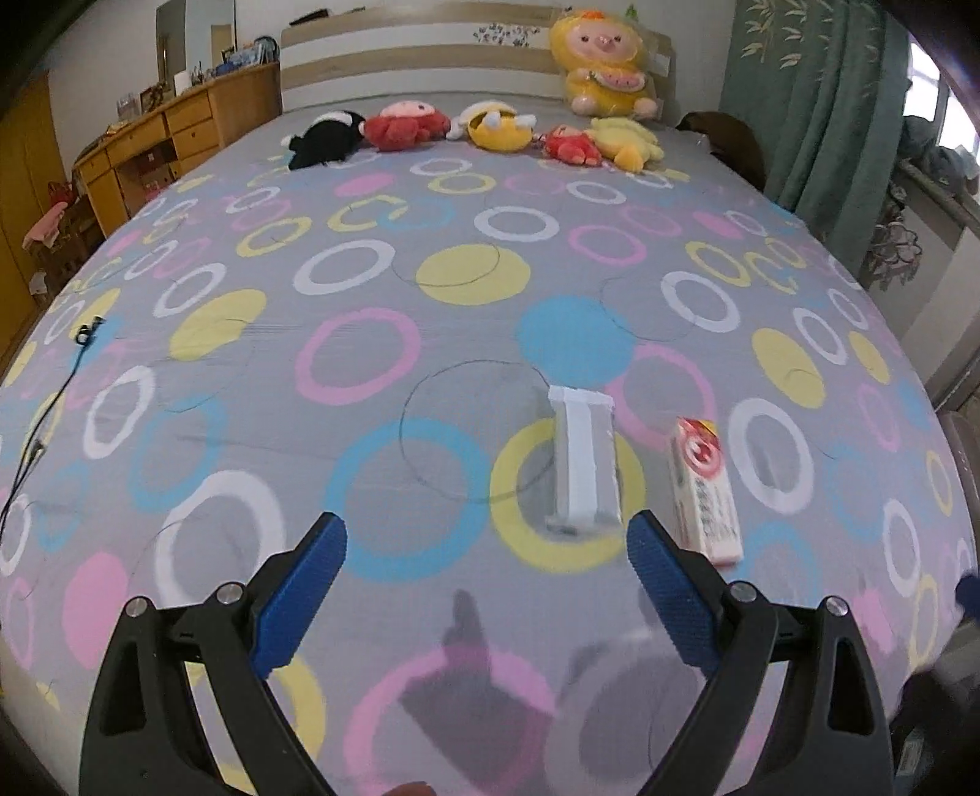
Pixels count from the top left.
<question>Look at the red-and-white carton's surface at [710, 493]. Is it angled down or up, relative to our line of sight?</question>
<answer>up</answer>
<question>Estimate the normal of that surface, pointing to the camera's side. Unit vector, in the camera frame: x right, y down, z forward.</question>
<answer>(0.06, -0.61, -0.79)</answer>
